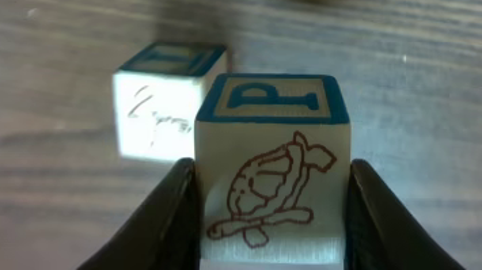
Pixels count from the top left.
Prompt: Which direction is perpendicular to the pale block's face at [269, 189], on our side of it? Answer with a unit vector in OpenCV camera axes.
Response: [-0.07, 0.27, -0.96]

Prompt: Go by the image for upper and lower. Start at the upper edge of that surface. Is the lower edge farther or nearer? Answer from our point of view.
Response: Farther.

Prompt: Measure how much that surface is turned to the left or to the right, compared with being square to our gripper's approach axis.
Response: 0 degrees.

